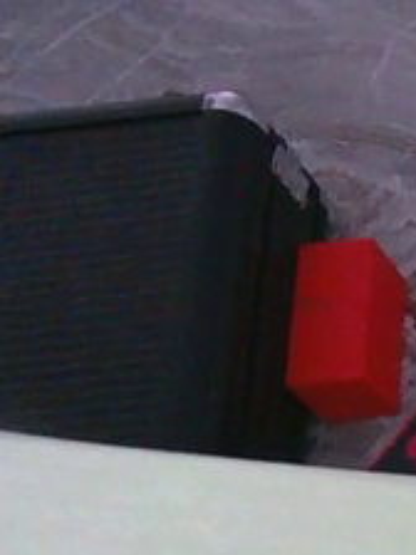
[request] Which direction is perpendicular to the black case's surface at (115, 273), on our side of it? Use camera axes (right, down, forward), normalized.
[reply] (-0.51, -0.52, -0.68)
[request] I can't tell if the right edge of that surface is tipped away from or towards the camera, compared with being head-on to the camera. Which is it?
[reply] towards
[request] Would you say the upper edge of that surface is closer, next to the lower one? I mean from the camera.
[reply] no
